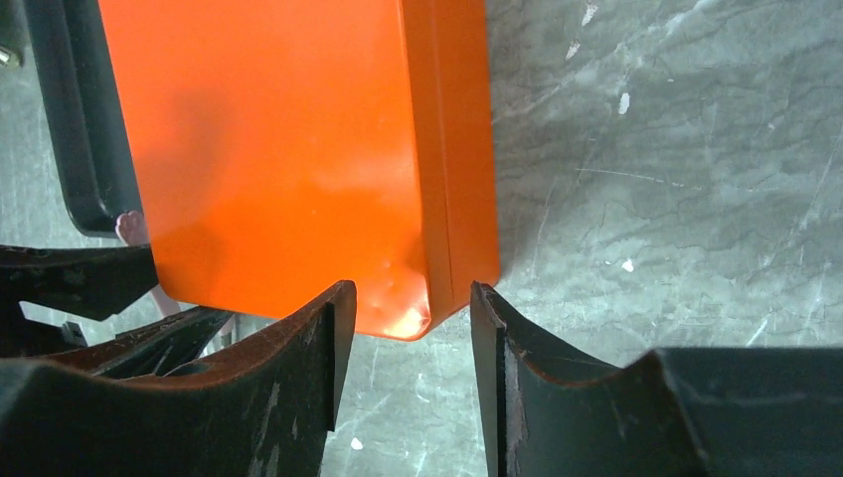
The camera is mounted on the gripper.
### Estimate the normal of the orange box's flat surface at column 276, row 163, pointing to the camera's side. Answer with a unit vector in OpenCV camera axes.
x=-0.54, y=0.20, z=-0.82

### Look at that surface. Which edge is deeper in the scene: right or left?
left

